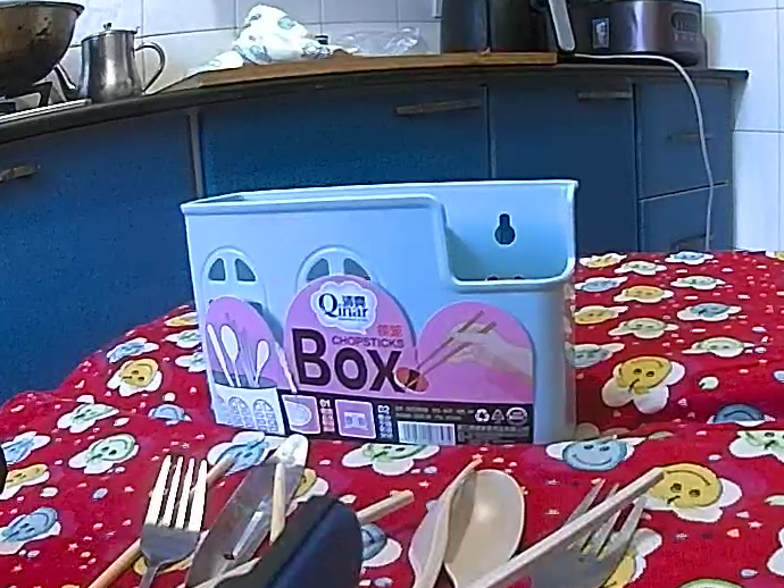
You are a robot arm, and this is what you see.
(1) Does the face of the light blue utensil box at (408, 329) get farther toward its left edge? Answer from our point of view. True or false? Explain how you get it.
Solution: Normal (right, down, forward): x=-0.29, y=0.24, z=-0.93
Result: True.
